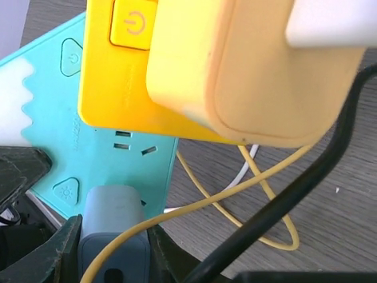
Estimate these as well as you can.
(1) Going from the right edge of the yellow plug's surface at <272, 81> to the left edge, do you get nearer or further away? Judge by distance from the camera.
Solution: Nearer.
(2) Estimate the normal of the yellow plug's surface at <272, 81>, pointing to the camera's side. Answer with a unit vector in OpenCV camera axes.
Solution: [0.32, 0.23, -0.92]
